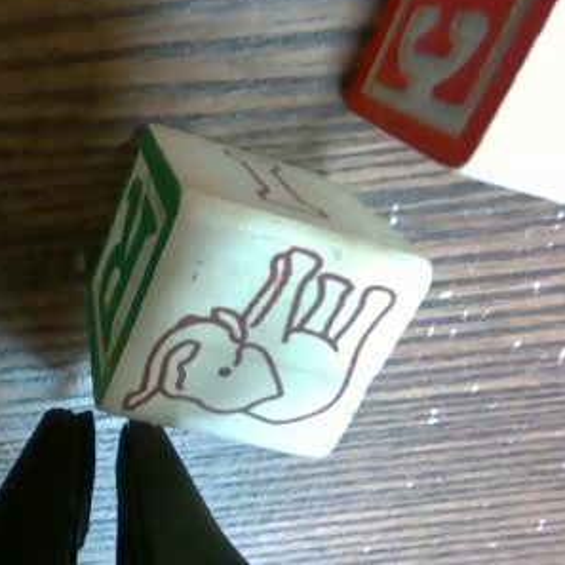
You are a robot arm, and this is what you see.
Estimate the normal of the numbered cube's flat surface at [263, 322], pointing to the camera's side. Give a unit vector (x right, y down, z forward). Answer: (0.27, 0.47, -0.84)
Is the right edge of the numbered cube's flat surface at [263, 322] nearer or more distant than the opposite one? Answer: More distant.
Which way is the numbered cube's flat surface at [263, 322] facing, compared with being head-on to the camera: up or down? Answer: Down.
